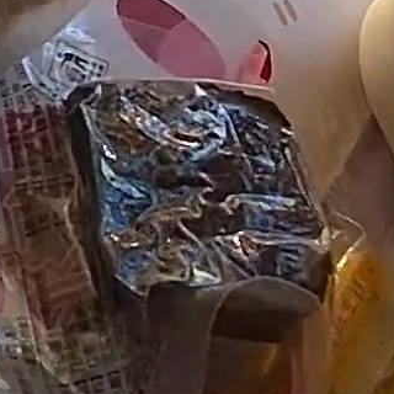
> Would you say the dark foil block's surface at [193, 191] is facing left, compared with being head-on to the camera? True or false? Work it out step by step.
Normal (right, down, forward): (0.38, -0.51, -0.77)
Result: False.
